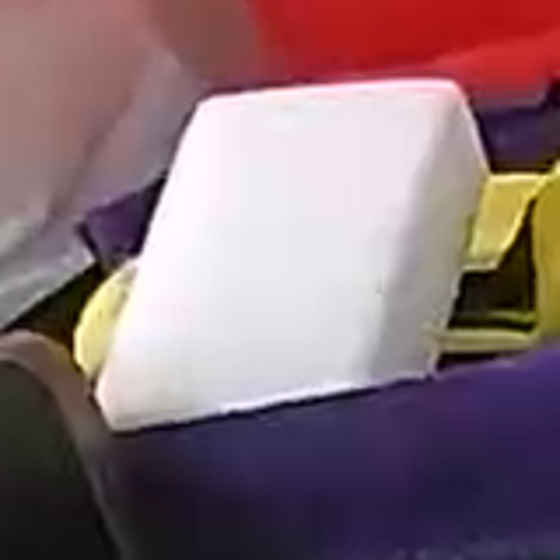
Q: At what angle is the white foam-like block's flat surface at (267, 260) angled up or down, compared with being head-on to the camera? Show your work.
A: Normal (right, down, forward): [-0.31, -0.61, -0.73]
Result: Up by 40°
